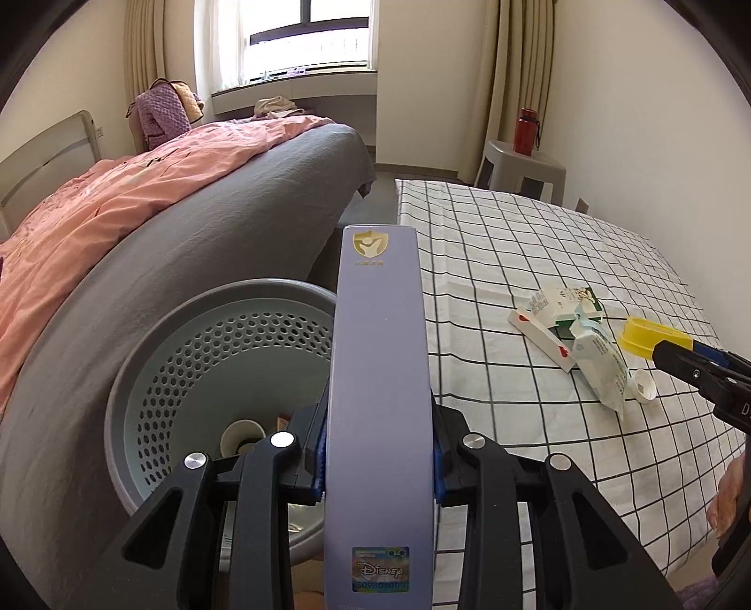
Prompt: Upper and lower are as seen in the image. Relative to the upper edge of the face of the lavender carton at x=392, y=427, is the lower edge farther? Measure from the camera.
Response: No.

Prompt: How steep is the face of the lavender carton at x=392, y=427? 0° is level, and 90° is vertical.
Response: 12 degrees.

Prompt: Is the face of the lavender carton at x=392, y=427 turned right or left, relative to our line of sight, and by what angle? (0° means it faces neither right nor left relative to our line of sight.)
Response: Right by 3 degrees.

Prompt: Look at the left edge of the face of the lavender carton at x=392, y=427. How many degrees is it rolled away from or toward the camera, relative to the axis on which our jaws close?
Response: 0 degrees.

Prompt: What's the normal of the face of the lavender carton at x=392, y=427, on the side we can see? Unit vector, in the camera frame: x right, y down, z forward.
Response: (0.00, -0.56, -0.83)

